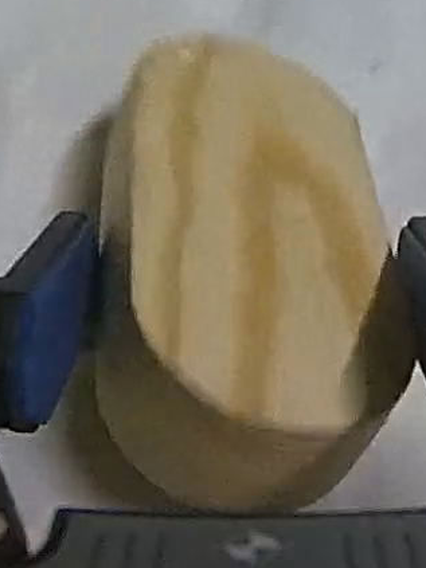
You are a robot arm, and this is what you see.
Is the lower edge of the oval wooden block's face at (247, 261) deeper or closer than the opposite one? closer
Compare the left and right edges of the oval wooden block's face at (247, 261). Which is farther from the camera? right
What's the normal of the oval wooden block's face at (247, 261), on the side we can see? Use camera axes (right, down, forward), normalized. [0.17, -0.54, -0.82]
